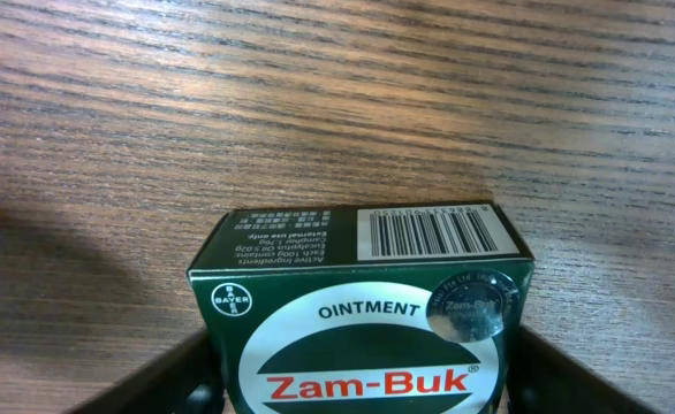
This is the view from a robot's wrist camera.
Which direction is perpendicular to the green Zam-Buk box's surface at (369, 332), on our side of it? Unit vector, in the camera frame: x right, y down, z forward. (-0.06, 0.40, -0.91)
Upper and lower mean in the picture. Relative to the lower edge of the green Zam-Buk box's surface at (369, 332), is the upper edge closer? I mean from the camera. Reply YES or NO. YES
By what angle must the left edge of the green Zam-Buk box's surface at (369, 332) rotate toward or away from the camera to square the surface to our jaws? Turn it away from the camera by 1 degree.
